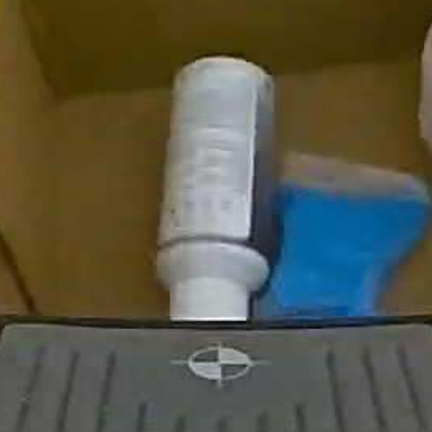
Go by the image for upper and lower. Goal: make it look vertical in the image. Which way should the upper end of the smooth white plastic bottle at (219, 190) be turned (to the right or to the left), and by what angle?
Turn it 4° left.
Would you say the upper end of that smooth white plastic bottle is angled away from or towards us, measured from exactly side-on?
Away.
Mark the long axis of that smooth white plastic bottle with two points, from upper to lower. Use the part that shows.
(228, 56) and (210, 323)
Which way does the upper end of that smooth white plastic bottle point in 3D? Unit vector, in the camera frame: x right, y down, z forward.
[0.06, -0.89, 0.45]
